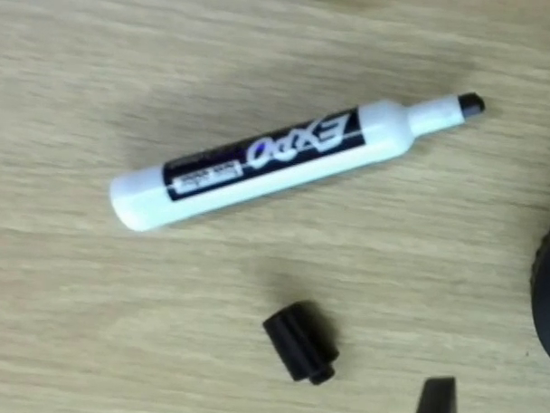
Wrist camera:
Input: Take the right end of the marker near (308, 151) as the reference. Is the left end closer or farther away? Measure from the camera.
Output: farther away
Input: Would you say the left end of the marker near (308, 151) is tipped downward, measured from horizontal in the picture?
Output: yes
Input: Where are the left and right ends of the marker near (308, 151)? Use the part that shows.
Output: (115, 211) and (482, 97)
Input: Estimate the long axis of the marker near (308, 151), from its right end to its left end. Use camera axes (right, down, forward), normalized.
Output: [-0.89, 0.31, 0.33]
